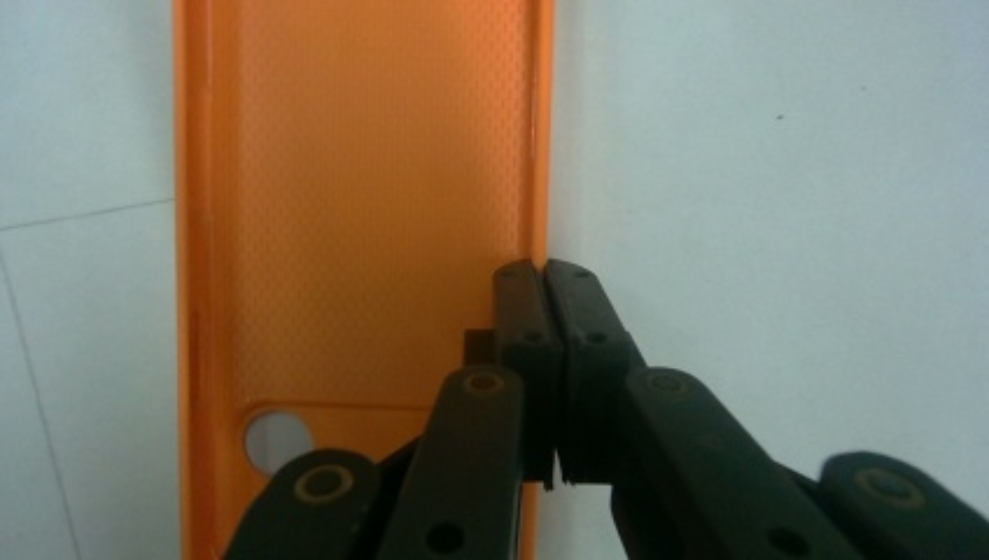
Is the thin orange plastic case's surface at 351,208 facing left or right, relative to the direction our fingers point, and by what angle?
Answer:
left by 1°
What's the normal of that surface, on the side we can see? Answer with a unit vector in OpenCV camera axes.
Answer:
x=-0.01, y=0.11, z=-0.99
